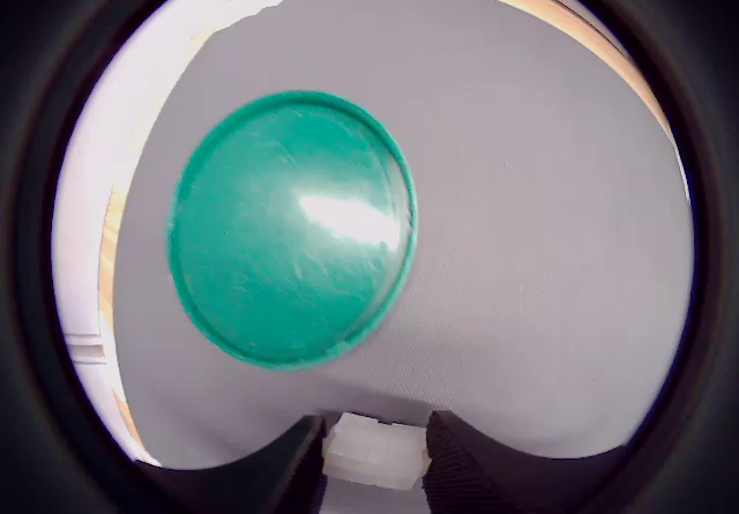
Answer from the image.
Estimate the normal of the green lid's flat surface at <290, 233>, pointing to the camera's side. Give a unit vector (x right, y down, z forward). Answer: (-0.13, -0.06, -0.99)
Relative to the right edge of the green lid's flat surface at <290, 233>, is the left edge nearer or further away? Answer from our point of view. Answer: further away
